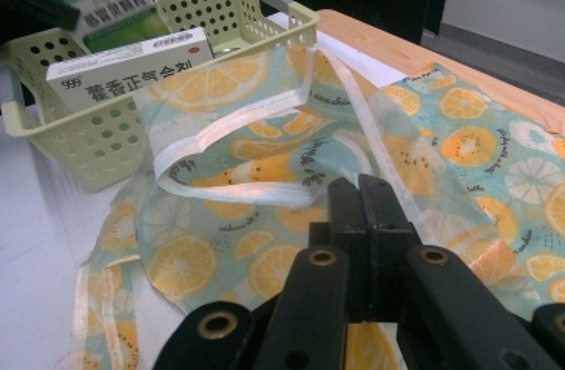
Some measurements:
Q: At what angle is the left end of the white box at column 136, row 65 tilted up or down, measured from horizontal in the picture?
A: Down by 18 degrees
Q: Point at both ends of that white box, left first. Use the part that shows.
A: column 55, row 91 and column 207, row 43
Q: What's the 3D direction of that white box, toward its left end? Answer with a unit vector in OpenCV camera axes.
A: (-0.93, 0.38, -0.04)
